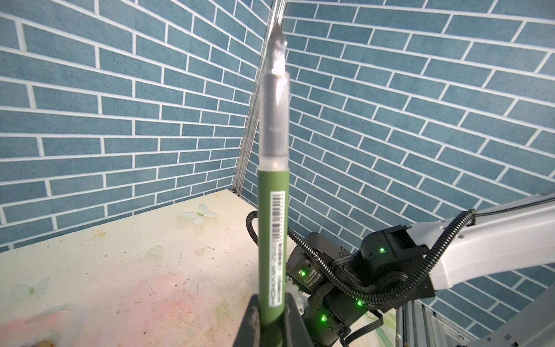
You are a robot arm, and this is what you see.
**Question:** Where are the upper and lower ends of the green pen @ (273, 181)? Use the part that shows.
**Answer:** (275, 25) and (271, 330)

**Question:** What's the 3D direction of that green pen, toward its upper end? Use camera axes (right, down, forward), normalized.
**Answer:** x=0.02, y=-0.99, z=-0.12

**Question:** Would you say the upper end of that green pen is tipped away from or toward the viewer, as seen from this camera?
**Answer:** Toward the viewer

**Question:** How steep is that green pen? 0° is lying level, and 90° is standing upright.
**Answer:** 69°

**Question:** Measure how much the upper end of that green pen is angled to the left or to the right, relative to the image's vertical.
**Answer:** 1° to the right

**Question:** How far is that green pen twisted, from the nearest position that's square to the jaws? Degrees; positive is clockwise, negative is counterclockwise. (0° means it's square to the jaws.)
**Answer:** 1

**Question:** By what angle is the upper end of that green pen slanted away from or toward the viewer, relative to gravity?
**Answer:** 11° away from the viewer

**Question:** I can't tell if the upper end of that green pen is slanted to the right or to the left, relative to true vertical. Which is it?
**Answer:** To the left

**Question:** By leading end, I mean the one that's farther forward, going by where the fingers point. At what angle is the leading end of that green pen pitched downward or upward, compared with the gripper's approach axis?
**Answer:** 75° upward

